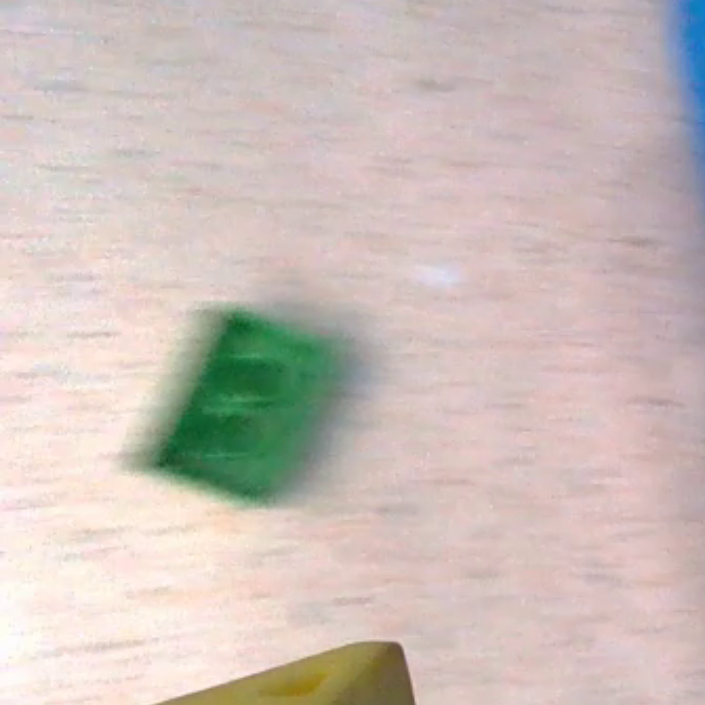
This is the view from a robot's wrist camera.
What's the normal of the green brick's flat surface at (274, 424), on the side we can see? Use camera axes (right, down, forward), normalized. x=-0.04, y=-0.16, z=-0.99
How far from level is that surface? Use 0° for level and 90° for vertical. 1 deg
